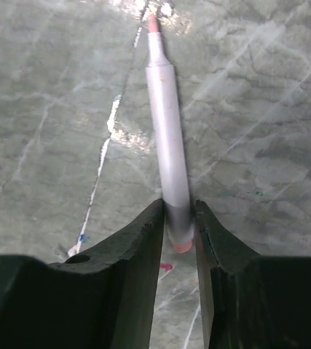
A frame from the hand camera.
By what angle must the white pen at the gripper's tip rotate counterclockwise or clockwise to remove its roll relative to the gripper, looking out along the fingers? turn it 8 degrees clockwise
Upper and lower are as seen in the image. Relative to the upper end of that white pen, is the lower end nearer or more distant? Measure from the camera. more distant
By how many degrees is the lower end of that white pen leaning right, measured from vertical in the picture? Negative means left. 8
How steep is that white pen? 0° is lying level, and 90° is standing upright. 3 degrees
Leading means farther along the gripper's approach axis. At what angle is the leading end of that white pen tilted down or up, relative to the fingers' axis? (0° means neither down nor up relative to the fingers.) 56 degrees up
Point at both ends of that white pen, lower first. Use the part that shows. column 183, row 252 and column 152, row 14
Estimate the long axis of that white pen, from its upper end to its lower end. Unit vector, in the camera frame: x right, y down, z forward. (0.14, 0.96, 0.26)
